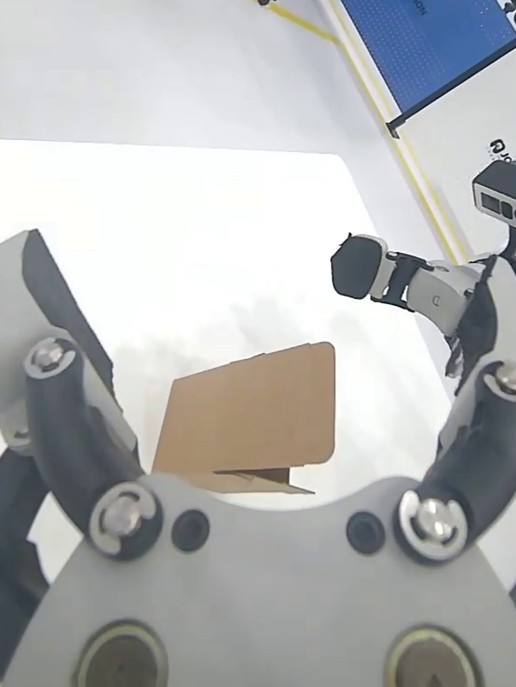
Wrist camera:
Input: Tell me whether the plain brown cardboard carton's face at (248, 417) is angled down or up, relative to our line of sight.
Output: Up.
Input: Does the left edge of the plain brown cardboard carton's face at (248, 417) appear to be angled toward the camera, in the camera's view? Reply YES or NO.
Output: NO
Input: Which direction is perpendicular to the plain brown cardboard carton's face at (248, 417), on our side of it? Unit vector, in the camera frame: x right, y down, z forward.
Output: (-0.65, -0.41, -0.64)
